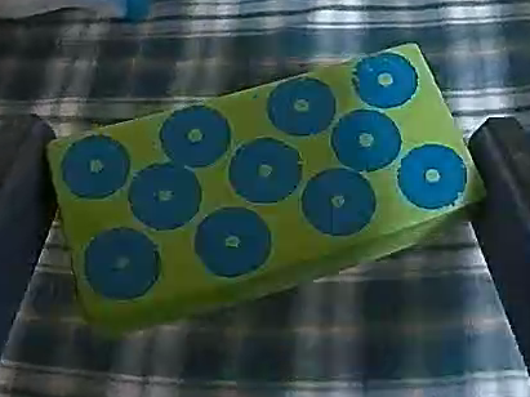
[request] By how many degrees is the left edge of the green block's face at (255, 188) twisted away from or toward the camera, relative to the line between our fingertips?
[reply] 0 deg
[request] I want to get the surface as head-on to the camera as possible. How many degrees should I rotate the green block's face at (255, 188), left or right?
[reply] 0 deg
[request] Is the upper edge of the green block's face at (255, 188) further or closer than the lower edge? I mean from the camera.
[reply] Further
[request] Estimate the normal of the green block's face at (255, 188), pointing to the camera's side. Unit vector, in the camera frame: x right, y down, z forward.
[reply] (0.01, -0.27, -0.96)
